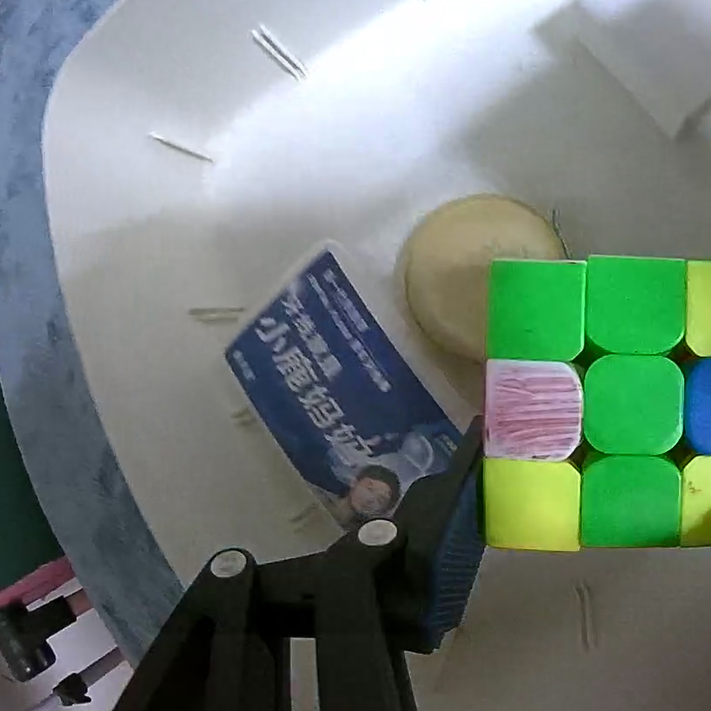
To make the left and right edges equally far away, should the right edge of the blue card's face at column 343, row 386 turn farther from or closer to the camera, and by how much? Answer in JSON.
{"turn": "farther", "degrees": 25}
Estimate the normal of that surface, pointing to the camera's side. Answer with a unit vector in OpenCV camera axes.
x=-0.40, y=0.07, z=-0.91
